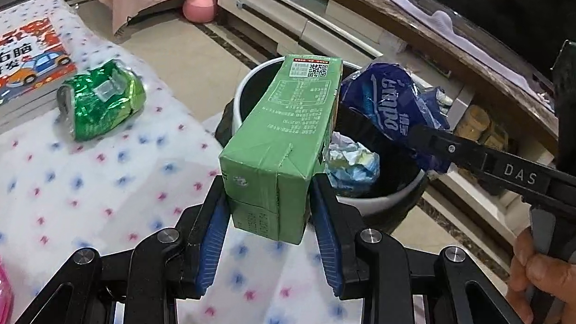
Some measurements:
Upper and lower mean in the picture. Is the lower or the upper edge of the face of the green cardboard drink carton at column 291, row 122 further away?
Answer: Upper
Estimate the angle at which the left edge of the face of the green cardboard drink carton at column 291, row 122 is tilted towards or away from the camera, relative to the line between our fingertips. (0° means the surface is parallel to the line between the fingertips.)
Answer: Away by 3°
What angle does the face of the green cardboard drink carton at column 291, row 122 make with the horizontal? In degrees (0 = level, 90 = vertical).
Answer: 14°
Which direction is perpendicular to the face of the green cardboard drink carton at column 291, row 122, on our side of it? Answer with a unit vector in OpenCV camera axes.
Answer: (0.01, -0.71, -0.71)
